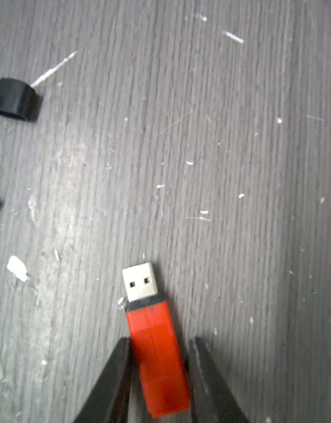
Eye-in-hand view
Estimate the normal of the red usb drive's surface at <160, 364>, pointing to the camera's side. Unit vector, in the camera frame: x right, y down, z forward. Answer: (-0.03, -0.11, -0.99)
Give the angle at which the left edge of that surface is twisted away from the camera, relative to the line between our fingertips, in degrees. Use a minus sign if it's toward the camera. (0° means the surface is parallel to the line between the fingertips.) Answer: 2
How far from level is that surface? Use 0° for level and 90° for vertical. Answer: 1 degree
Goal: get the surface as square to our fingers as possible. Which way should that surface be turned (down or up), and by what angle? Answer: turn it down by 32 degrees
